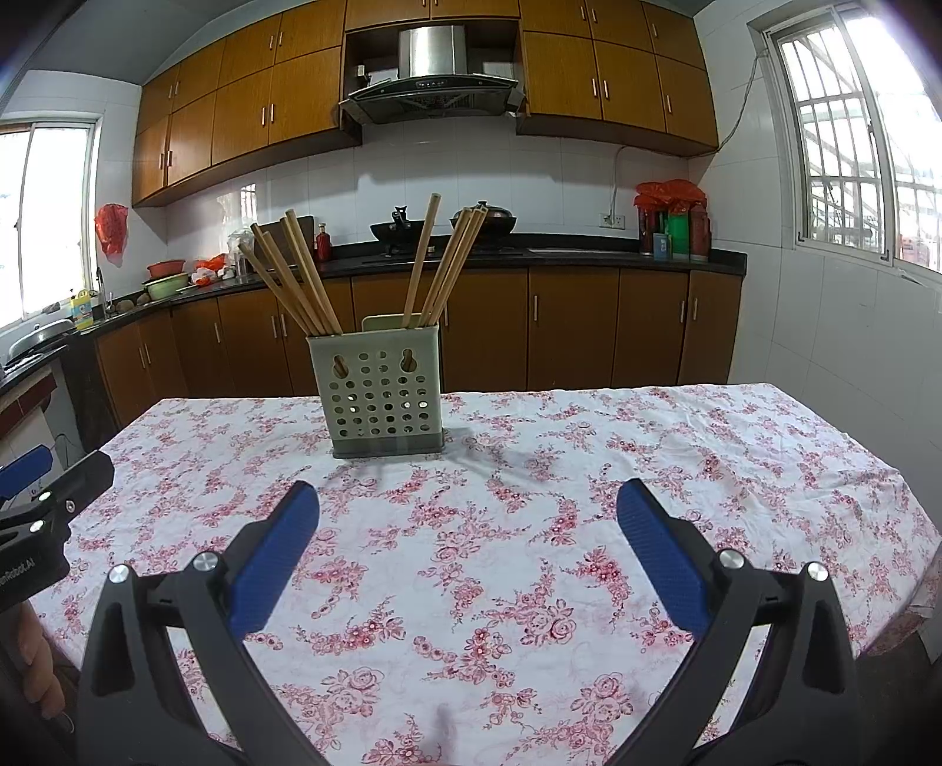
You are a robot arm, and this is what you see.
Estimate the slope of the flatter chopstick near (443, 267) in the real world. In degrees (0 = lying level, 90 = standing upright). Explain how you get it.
Ends: upper (468, 208); lower (420, 327)
Axis, lower to upper (right, down, forward): (0.39, -0.78, -0.49)
Up: (-0.02, -0.92, -0.39)
Result: 64 deg

